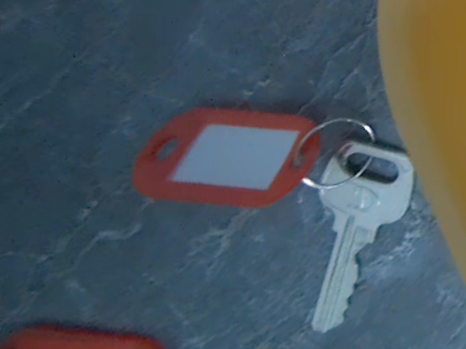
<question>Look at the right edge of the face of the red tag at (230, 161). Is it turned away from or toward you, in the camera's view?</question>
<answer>toward me</answer>
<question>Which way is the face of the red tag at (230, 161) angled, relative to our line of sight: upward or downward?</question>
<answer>upward</answer>
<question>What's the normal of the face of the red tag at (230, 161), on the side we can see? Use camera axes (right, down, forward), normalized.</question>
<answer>[-0.65, -0.25, -0.72]</answer>
